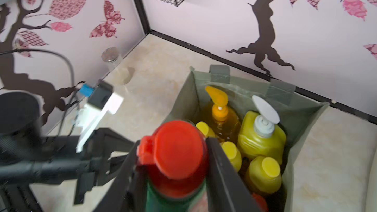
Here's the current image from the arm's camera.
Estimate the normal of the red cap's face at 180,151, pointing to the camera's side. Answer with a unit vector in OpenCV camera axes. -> [0.16, -0.35, -0.92]
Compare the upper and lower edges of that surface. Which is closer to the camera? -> The lower edge.
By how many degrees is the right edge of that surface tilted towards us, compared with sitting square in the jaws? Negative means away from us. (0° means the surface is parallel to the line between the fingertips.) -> -6
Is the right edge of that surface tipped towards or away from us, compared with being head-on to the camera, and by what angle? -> 7 degrees away from us.
